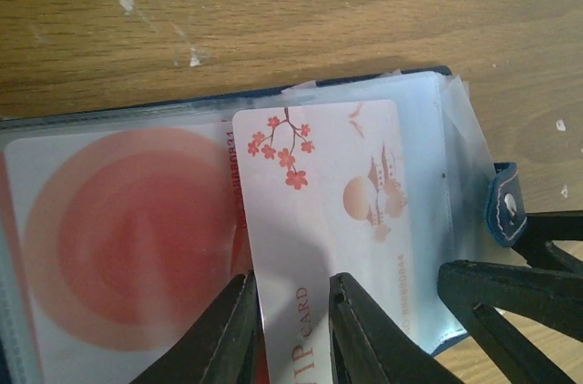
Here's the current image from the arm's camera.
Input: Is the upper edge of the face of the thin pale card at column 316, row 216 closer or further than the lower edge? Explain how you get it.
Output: Normal (right, down, forward): x=0.46, y=0.09, z=-0.88
Result: closer
